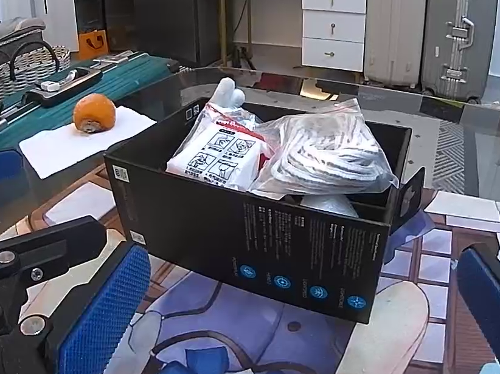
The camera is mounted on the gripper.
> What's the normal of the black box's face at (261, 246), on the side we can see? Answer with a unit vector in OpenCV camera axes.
x=-0.45, y=0.50, z=-0.74
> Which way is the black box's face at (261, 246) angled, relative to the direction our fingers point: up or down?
down
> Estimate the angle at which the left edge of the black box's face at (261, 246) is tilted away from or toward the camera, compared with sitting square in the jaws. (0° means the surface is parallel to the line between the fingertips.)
19 deg away
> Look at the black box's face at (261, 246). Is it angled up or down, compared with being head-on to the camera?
down
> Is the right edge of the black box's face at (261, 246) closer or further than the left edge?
closer
